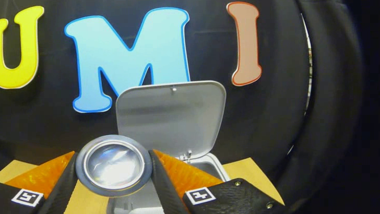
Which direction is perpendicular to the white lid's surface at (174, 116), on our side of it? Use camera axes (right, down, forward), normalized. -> (0.26, 0.48, -0.84)
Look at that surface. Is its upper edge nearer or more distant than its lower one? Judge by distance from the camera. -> nearer
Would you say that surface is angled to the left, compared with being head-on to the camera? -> nope
